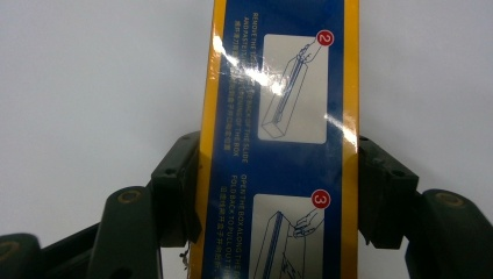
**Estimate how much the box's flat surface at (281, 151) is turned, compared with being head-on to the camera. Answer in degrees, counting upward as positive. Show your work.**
Normal (right, down, forward): (-0.02, -0.12, -0.99)
Result: 4

